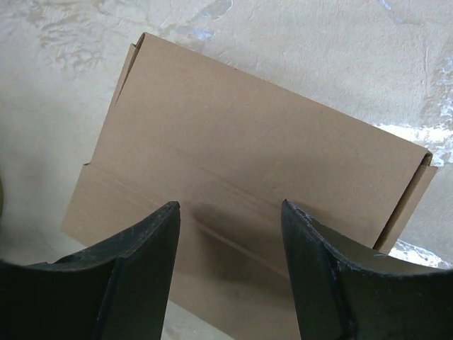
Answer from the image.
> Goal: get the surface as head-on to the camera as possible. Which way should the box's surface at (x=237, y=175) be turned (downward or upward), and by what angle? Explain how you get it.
Normal (right, down, forward): (-0.25, -0.01, -0.97)
Result: turn it 1 deg upward
